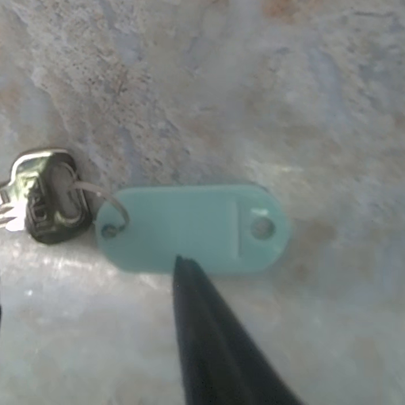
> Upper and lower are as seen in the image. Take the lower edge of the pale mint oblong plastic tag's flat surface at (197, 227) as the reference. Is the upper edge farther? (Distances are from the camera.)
No
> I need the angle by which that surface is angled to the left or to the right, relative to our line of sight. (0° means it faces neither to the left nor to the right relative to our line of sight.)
6° right
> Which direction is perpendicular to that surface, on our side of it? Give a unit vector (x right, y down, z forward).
(0.11, 0.44, -0.89)
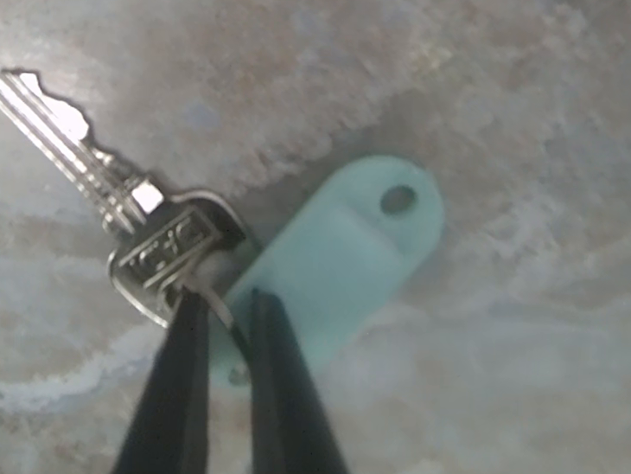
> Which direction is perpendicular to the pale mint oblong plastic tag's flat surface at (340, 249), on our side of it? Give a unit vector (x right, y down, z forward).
(0.14, 0.61, -0.78)
